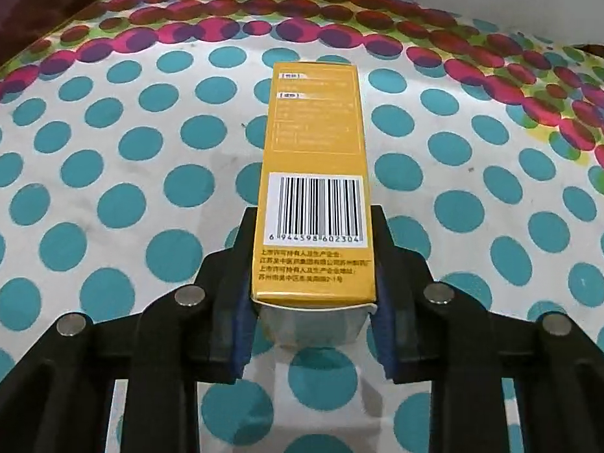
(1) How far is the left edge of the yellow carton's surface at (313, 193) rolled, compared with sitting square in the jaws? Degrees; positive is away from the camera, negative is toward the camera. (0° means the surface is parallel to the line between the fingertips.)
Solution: -7
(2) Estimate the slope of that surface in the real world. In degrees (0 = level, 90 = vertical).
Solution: 5 degrees
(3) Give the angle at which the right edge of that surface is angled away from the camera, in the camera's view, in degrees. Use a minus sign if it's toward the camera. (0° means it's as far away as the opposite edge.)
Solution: 8
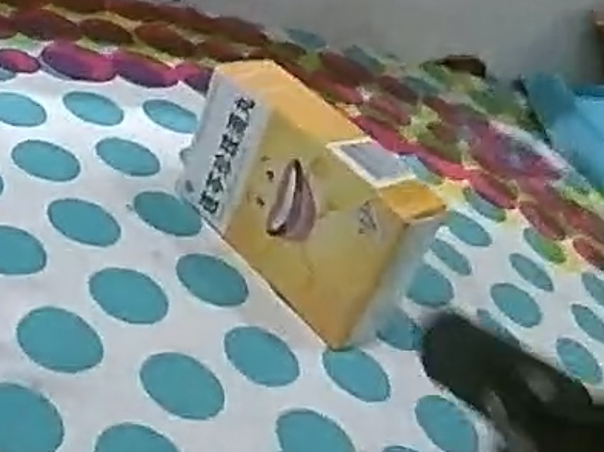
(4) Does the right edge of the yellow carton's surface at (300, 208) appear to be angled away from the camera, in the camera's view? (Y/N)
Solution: N
